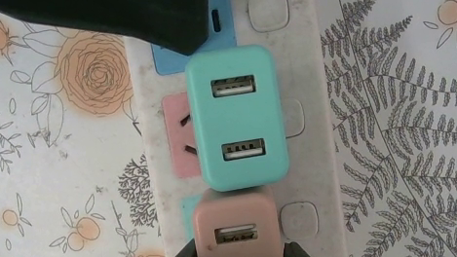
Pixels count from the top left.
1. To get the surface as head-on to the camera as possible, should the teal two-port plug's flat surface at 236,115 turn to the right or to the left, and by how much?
0 degrees
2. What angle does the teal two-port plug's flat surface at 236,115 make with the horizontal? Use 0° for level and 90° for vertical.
6 degrees
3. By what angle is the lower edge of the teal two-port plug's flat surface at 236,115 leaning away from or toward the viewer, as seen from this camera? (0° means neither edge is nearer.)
toward by 5 degrees
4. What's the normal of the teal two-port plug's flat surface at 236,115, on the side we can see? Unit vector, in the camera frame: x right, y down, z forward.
[-0.01, -0.05, -1.00]
